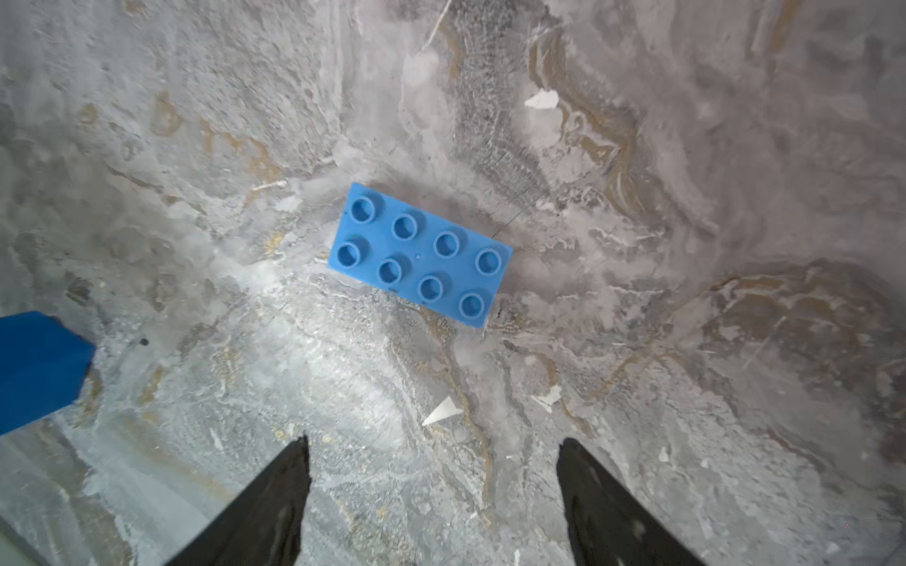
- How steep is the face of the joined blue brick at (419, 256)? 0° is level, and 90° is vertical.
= 1 degree.
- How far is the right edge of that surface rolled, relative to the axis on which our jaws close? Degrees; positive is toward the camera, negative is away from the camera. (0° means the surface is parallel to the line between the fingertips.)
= 1
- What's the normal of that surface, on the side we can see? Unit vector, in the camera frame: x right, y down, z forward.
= x=0.02, y=0.15, z=-0.99
